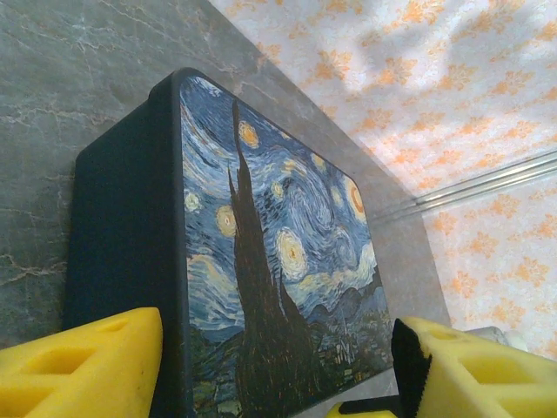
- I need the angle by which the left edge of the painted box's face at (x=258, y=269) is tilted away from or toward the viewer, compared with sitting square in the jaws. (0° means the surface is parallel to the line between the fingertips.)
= 55 deg toward the viewer
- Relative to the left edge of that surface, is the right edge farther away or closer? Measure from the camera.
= Farther away
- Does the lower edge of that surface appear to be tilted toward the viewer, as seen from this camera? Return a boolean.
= True
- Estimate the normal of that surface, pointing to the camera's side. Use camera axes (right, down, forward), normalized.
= (0.81, -0.29, -0.51)
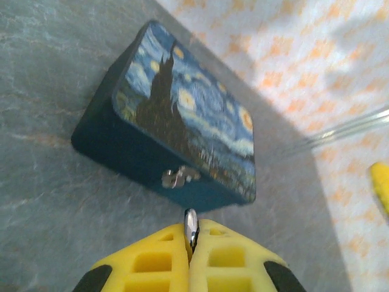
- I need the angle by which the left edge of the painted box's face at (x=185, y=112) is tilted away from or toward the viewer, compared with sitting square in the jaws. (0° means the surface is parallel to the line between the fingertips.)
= 47 deg toward the viewer
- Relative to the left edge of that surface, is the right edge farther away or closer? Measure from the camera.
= Farther away
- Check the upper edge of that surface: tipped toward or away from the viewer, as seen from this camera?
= Away from the viewer
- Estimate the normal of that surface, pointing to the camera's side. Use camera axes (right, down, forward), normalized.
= (0.72, -0.35, -0.60)
